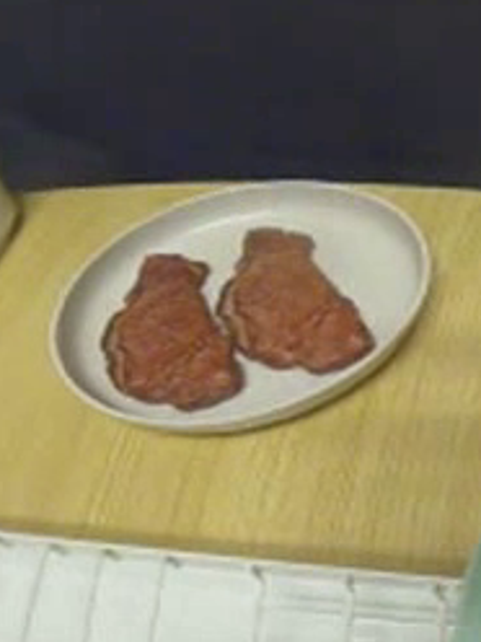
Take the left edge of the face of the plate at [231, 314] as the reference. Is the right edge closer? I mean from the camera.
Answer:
yes
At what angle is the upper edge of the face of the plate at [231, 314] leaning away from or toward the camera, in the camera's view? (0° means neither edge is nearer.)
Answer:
35 degrees away
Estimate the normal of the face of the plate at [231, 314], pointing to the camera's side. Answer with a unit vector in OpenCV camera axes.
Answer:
(-0.20, -0.56, -0.80)
